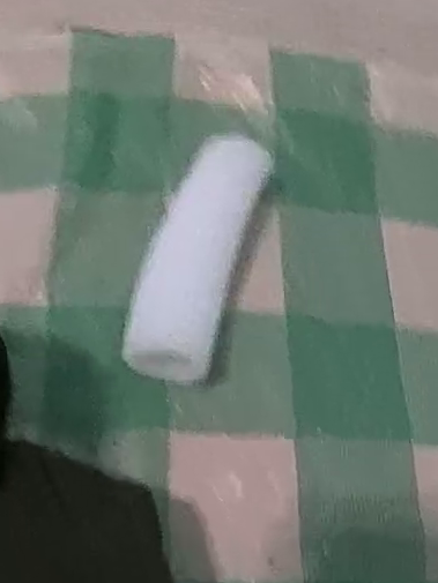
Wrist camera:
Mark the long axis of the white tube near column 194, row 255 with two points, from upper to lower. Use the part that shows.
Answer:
column 240, row 135 and column 150, row 377
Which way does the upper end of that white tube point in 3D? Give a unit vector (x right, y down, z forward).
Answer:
(0.28, -0.84, 0.46)
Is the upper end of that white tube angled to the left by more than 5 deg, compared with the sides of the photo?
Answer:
No.
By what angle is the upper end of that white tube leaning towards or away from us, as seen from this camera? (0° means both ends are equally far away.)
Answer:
Away by 31 deg.
